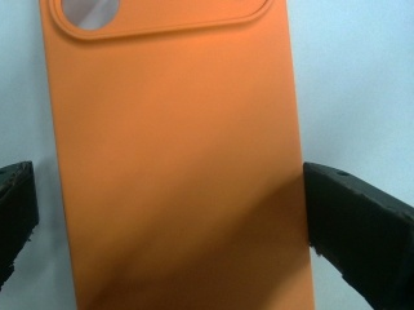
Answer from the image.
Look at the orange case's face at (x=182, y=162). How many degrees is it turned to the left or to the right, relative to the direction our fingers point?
0°
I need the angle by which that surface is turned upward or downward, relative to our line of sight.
5° downward
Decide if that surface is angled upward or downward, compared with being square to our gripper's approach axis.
upward
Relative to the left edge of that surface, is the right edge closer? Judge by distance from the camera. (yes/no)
no
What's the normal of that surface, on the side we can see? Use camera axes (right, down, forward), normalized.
(0.23, 0.05, -0.97)
